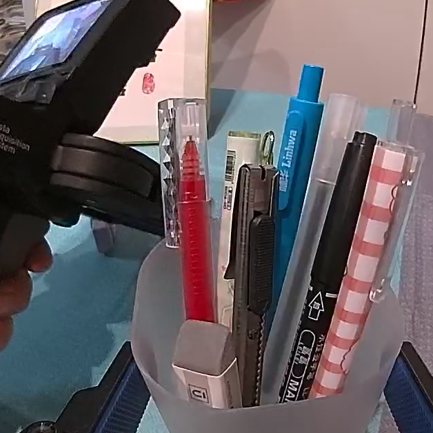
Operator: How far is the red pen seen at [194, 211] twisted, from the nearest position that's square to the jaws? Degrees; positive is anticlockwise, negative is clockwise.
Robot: 3
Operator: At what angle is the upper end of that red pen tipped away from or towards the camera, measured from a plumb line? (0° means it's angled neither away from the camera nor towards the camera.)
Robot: away by 34°
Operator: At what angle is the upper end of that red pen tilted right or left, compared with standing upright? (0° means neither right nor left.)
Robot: right by 6°
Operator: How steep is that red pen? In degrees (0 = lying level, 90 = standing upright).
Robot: 55°
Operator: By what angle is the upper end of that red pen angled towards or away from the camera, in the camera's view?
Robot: 0°
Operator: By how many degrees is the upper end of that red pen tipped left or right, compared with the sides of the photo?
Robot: left by 3°
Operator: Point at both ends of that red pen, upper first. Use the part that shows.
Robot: [190, 100] and [201, 322]
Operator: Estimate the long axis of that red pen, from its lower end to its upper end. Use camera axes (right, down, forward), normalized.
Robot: (-0.05, -1.00, -0.01)
